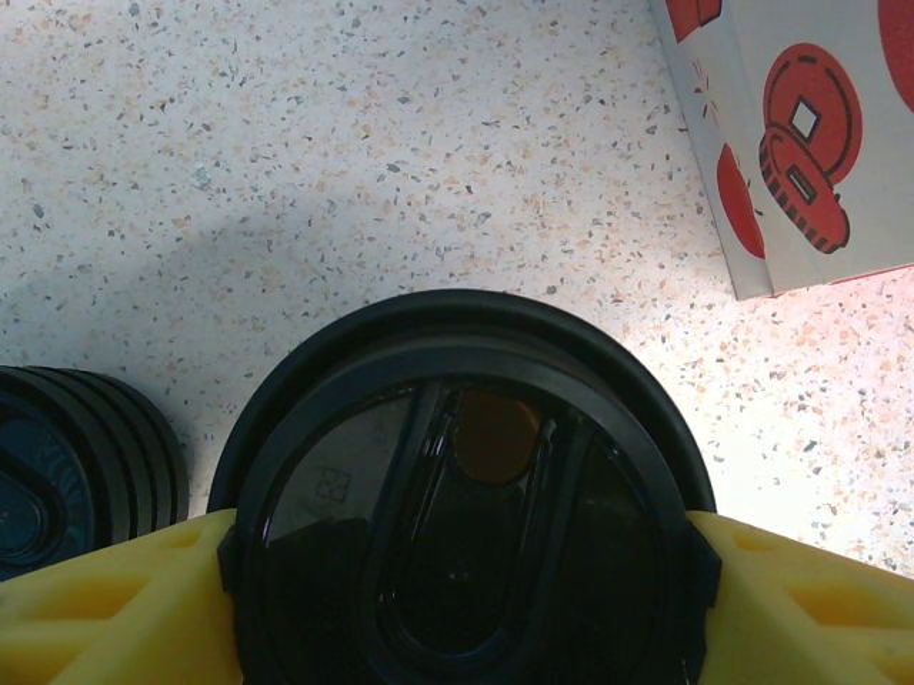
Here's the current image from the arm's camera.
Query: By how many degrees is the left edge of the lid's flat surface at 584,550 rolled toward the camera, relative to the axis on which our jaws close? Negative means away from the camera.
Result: 3
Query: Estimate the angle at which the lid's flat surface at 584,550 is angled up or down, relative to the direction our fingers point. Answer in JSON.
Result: {"direction": "up", "degrees": 29}
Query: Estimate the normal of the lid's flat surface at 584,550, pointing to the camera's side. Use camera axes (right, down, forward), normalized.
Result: (0.02, -0.04, -1.00)
